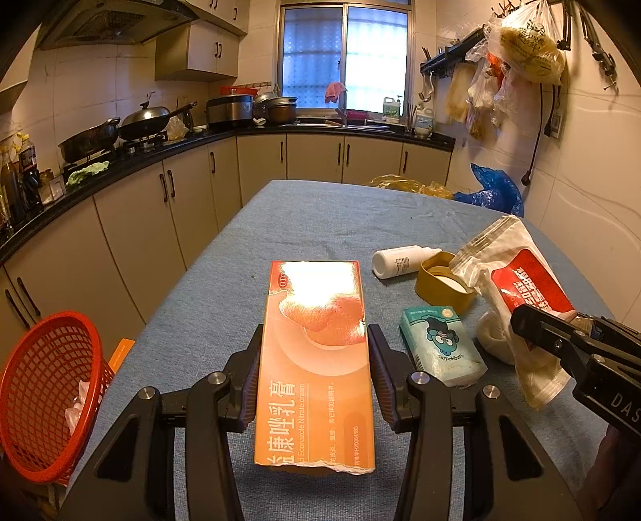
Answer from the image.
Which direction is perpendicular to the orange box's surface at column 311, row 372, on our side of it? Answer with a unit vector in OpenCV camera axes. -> [0.07, -0.67, -0.73]
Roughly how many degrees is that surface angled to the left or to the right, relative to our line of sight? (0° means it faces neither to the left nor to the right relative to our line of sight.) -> 2 degrees to the right
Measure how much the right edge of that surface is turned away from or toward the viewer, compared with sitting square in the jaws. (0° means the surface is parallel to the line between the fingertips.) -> 3 degrees away from the viewer
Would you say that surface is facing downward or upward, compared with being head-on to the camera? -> upward
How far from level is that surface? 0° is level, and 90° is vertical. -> 13 degrees
